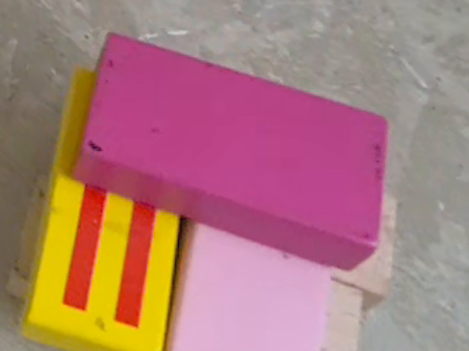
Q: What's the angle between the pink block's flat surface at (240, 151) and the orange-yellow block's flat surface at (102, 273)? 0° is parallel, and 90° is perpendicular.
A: 1 deg.
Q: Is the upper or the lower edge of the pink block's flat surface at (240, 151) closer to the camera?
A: Lower.
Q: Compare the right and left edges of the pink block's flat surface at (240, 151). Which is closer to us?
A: Left.
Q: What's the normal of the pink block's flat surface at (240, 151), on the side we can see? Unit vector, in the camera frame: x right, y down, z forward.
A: [0.30, -0.35, -0.89]
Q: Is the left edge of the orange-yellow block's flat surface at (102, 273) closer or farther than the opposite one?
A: Closer.
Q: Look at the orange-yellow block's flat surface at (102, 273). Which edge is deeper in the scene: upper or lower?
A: Upper.
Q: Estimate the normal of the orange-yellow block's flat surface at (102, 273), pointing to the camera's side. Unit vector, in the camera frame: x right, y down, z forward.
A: [0.32, -0.34, -0.88]
